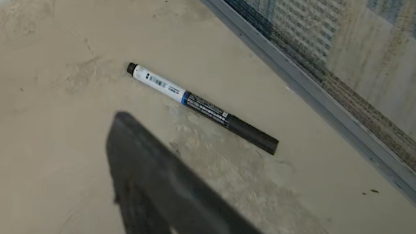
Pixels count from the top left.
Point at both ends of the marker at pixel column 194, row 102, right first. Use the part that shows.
column 276, row 147 and column 127, row 66
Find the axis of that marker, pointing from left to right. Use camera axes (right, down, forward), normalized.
(0.89, 0.43, -0.14)
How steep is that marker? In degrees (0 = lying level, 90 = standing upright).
1 degree.
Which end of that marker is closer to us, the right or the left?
Right.
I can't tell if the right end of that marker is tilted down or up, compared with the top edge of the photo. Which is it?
Down.
